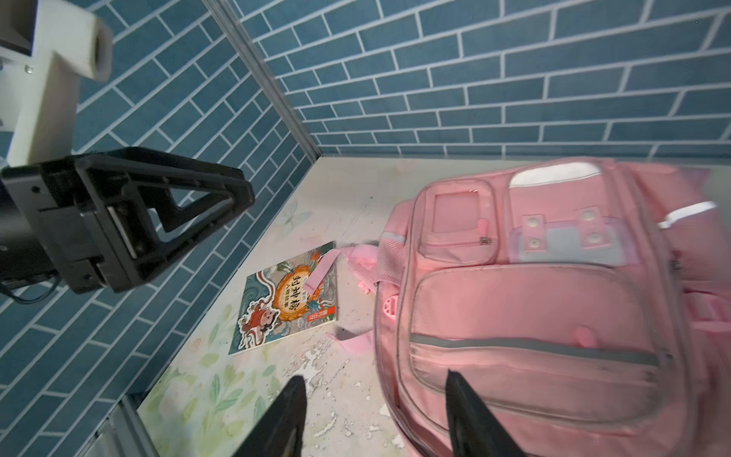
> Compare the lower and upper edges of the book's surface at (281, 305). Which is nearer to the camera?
the lower edge
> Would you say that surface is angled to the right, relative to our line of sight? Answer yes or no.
no
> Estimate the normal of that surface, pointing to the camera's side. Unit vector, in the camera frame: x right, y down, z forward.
[-0.39, -0.61, -0.68]
